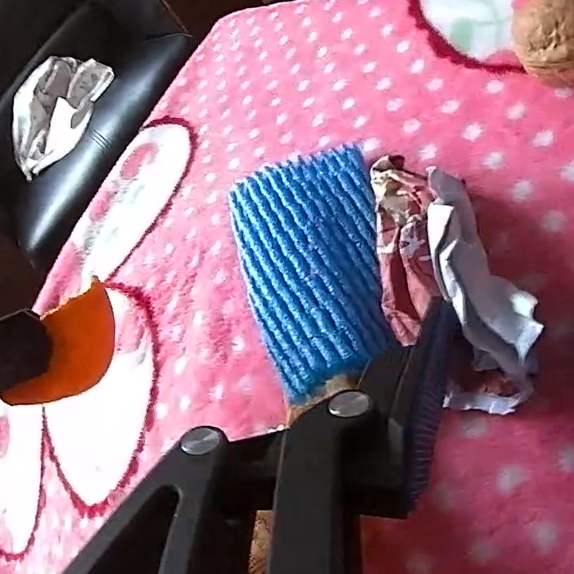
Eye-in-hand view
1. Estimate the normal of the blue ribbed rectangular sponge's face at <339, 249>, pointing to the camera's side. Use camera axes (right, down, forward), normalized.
x=-0.37, y=-0.55, z=-0.75
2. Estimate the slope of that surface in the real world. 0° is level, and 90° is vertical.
17°
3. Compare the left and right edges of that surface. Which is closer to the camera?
right
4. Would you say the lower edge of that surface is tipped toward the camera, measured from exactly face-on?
yes
